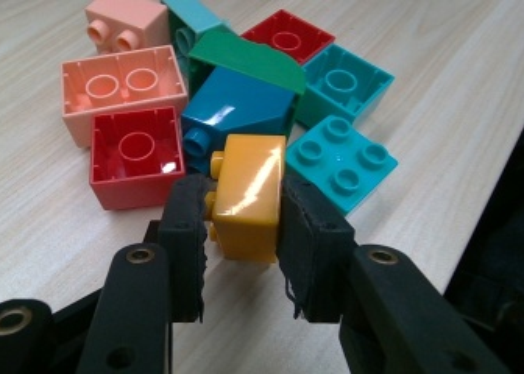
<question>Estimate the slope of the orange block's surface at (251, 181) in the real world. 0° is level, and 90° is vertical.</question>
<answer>11 degrees</answer>
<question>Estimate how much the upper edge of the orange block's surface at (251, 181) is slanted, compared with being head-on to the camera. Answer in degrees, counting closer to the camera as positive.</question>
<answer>-22</answer>
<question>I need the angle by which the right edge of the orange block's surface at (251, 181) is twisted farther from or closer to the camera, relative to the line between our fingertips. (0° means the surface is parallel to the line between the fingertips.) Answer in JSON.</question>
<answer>{"direction": "closer", "degrees": 3}</answer>
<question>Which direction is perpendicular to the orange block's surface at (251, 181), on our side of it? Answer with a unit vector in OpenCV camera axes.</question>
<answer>x=0.09, y=-0.35, z=-0.93</answer>
